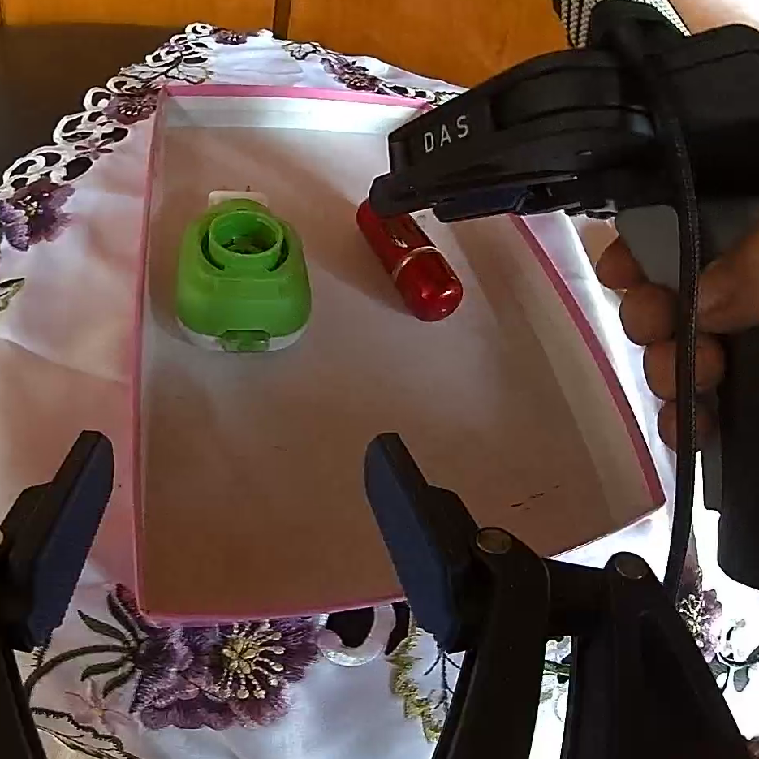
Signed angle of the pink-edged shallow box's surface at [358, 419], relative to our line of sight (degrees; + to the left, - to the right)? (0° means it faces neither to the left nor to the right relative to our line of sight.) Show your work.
Normal (right, down, forward): x=0.28, y=-0.54, z=-0.79
Result: -17
